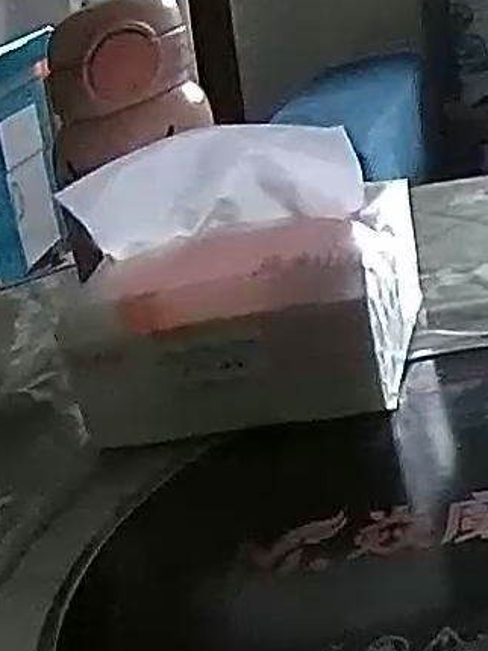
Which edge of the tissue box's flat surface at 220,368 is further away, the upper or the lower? the lower edge
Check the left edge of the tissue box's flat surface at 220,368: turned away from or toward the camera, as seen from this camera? away from the camera
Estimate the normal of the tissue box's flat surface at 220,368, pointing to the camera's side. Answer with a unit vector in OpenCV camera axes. [-0.27, 0.49, -0.83]
